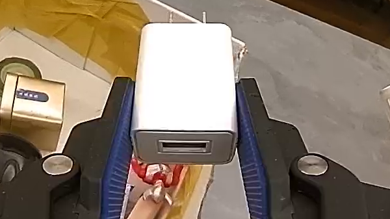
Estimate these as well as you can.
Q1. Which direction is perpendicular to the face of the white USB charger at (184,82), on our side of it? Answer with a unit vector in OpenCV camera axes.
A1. [0.03, -0.46, -0.88]

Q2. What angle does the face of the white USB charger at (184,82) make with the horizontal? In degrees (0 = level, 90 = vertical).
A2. 24°

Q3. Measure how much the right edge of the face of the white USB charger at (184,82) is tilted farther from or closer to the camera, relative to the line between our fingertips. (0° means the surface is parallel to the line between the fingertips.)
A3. 0°

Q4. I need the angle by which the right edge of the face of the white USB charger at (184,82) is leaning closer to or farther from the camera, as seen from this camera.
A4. 1° farther

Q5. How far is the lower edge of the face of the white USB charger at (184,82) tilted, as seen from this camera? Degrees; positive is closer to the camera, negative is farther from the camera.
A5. 32

